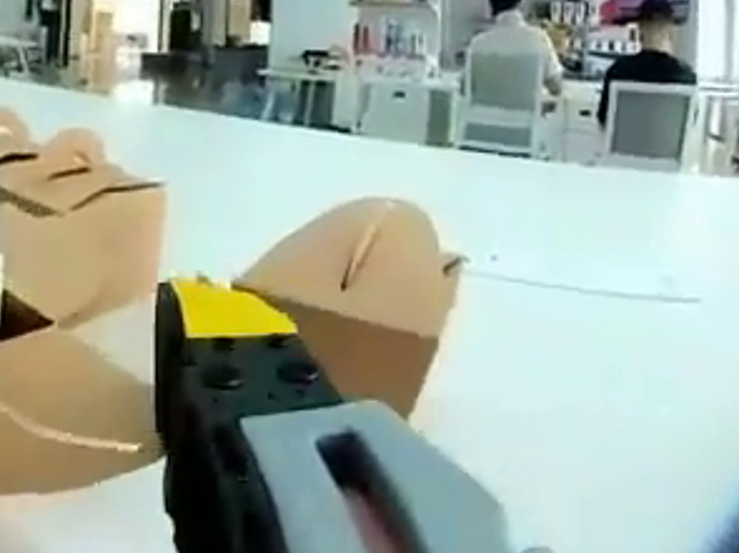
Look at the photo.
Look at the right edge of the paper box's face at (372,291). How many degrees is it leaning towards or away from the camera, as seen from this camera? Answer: away by 5°
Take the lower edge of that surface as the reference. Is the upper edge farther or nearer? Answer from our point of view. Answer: farther
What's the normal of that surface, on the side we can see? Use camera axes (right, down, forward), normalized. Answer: (0.06, -0.68, -0.73)
